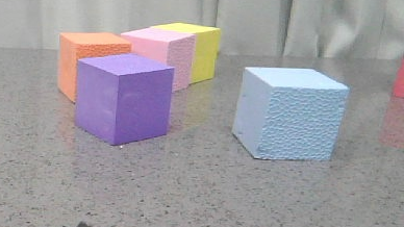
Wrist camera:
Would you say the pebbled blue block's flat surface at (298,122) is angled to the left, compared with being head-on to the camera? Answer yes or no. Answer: No.
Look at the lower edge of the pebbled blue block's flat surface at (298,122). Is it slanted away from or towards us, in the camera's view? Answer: Away.
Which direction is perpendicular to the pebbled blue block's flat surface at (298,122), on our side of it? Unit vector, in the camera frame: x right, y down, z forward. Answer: [0.25, 0.32, -0.92]
